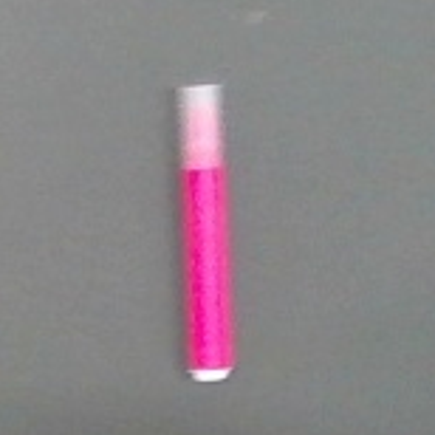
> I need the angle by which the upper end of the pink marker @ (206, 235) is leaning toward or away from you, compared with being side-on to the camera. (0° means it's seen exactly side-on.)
toward by 7 degrees
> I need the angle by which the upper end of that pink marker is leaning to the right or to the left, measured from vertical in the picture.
left by 3 degrees
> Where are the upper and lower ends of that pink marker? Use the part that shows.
(199, 85) and (213, 380)
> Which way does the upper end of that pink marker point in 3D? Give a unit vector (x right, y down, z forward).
(-0.06, -0.99, -0.11)
